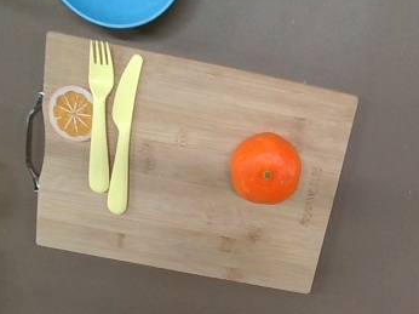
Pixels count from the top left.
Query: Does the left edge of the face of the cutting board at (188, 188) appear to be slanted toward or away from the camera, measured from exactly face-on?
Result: away
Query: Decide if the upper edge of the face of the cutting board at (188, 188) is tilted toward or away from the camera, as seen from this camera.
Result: toward
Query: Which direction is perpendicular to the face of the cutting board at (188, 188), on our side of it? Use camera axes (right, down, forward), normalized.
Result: (-0.11, 0.18, -0.98)
